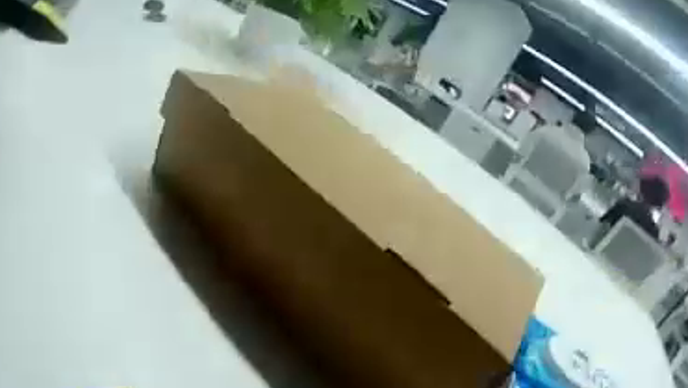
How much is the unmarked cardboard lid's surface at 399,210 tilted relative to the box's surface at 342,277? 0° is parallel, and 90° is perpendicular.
89°
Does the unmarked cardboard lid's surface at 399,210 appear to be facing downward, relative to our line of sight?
No
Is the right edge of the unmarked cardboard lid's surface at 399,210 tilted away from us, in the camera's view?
Yes
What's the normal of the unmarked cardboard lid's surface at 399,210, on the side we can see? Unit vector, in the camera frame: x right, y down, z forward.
(0.45, -0.81, -0.38)
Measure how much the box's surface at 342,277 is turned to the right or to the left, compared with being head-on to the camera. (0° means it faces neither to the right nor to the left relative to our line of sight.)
Left by 36°
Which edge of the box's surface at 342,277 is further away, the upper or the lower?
Lower
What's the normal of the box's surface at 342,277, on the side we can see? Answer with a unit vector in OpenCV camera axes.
(-0.57, 0.09, -0.82)
